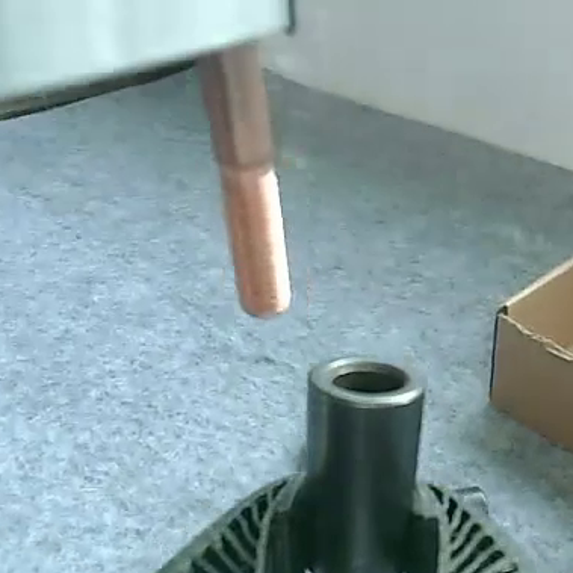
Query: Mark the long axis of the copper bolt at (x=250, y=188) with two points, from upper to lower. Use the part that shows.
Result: (x=227, y=45) and (x=270, y=316)
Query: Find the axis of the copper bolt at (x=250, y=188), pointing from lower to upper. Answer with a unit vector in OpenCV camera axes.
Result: [-0.12, -0.90, -0.43]
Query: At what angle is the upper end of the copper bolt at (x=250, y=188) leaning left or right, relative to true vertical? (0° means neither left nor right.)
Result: Left by 1°.
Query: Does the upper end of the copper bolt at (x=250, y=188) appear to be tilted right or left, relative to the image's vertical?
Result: Left.
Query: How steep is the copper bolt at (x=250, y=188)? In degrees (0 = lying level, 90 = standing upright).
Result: 84°.
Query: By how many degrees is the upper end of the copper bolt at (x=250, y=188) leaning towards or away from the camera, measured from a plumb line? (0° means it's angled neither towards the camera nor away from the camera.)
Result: Away by 6°.
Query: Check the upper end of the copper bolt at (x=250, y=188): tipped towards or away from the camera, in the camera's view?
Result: Towards.
